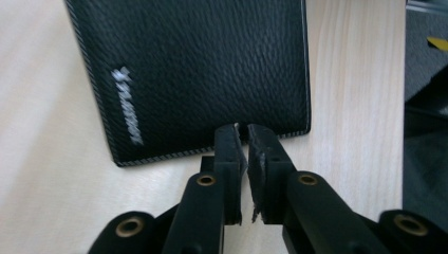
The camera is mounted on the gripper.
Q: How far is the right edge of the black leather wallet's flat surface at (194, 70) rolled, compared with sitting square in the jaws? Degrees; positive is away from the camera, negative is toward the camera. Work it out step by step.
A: Normal (right, down, forward): [0.09, 0.14, -0.99]
Line between the fingertips: [1.00, 0.00, 0.00]
Result: 5
